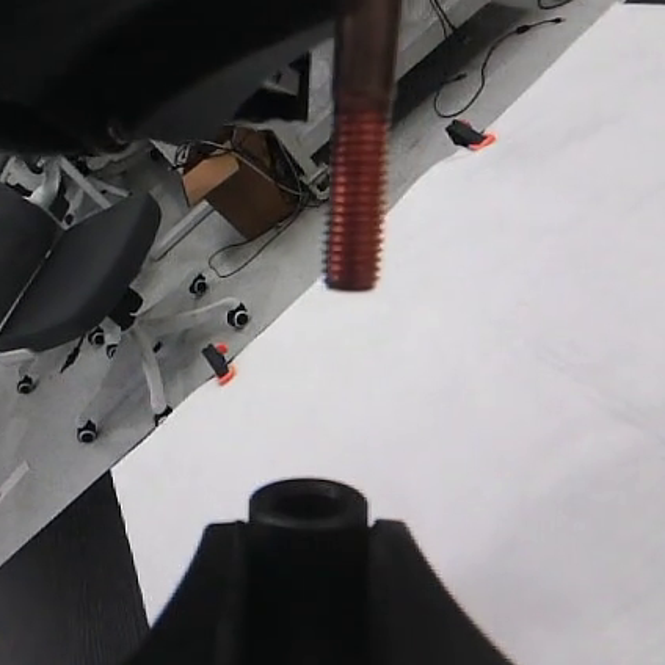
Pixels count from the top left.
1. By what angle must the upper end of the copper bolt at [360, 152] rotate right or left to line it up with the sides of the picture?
Turn it 3° left
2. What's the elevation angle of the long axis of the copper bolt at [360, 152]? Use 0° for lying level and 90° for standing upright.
43°
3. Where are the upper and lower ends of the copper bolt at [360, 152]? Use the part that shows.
[368, 0] and [353, 290]
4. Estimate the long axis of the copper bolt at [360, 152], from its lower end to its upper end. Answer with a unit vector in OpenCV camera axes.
x=0.04, y=-0.98, z=-0.19
